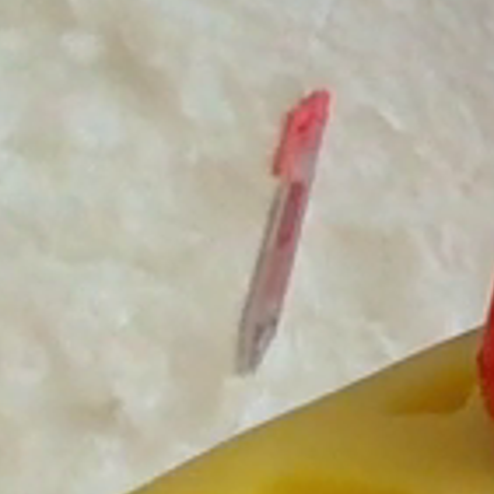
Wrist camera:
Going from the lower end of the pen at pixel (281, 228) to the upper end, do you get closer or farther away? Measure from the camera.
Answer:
farther away
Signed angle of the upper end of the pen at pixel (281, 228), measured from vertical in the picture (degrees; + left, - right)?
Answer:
-12
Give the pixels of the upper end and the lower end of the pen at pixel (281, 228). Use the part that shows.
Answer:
(311, 90) and (249, 374)
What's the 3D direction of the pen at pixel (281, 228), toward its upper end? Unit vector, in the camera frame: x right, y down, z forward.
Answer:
(0.14, -0.72, 0.68)
